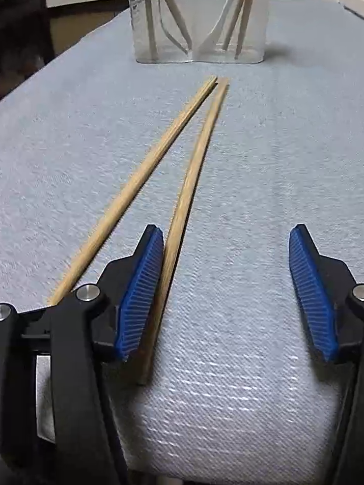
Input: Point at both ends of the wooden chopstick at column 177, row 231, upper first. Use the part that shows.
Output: column 222, row 77 and column 138, row 384
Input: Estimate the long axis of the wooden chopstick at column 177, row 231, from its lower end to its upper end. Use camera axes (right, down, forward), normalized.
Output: [0.20, -0.78, 0.59]
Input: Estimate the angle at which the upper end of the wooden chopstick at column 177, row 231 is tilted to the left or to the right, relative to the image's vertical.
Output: To the right by 15 degrees.
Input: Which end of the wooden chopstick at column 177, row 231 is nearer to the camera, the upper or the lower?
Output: The lower end.
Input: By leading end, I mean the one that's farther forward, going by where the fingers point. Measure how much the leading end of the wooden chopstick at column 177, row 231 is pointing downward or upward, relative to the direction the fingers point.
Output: Upward by 22 degrees.
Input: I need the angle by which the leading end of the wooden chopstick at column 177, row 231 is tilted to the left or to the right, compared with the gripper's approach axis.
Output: To the right by 6 degrees.
